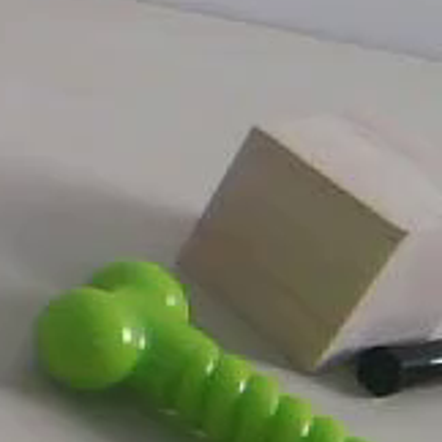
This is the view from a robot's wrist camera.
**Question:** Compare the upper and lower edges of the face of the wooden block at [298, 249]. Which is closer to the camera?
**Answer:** The upper edge.

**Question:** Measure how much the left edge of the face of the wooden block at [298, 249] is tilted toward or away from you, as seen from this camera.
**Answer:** 38° away from me.

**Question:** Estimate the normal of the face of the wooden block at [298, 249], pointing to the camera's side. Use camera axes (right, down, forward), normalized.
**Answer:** x=-0.64, y=0.12, z=-0.76

